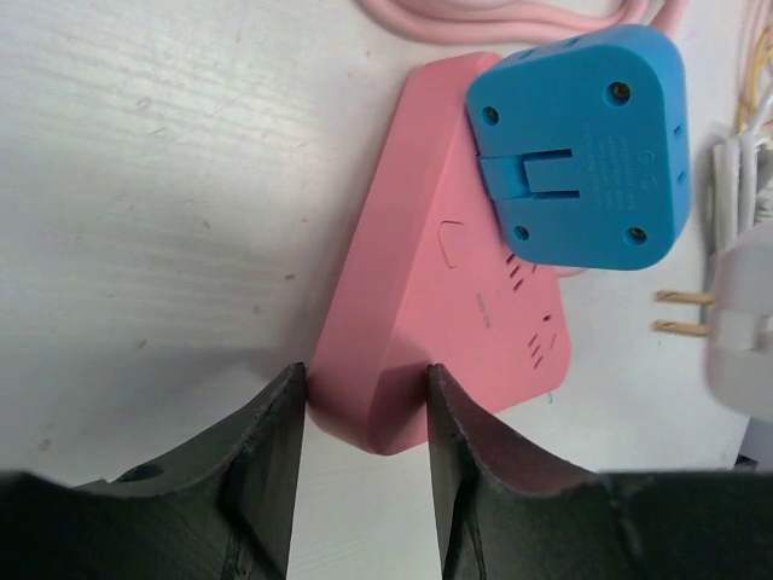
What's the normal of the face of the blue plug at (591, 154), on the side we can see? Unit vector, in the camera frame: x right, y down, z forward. x=-0.62, y=0.61, z=-0.49
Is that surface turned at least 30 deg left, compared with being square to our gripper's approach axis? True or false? True
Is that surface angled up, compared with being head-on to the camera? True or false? False
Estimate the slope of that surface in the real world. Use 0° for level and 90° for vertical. 79 deg
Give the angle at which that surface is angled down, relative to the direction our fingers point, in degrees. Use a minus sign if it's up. 4
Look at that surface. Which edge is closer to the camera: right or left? Right
